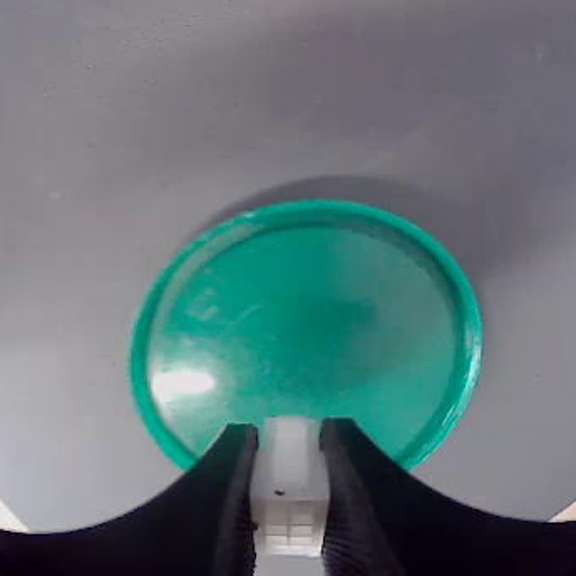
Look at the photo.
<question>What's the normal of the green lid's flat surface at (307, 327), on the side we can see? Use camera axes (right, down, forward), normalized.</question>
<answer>[0.08, 0.20, -0.98]</answer>
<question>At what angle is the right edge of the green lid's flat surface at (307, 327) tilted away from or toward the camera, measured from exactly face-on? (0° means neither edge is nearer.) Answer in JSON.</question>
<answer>{"direction": "away", "degrees": 7}</answer>
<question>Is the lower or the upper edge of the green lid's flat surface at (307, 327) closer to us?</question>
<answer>the upper edge</answer>
